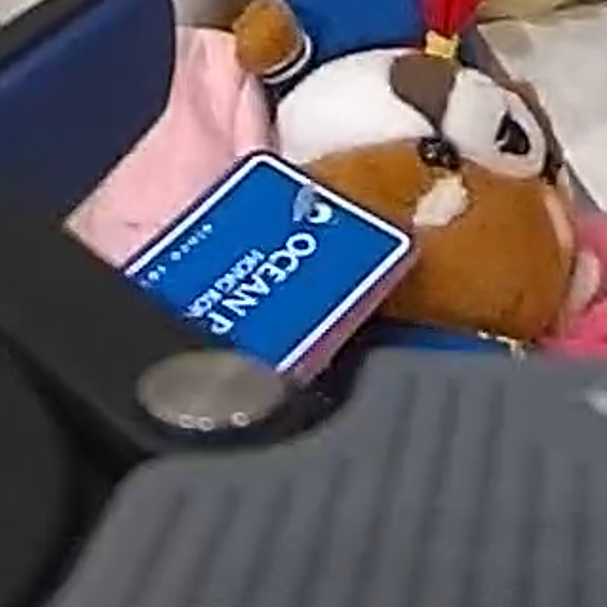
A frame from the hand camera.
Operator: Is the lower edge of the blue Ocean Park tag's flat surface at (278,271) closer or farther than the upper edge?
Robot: Closer.
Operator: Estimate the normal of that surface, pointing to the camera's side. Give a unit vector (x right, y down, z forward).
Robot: x=-0.05, y=-0.61, z=-0.79
